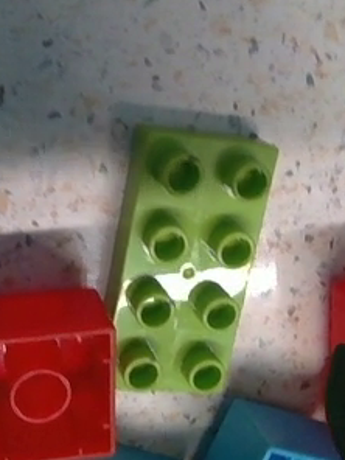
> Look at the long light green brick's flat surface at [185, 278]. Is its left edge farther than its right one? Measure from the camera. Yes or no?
No.
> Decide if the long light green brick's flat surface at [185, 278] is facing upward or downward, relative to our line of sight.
Downward.
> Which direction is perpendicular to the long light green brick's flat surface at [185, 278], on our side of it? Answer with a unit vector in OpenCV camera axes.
[0.32, 0.34, -0.88]
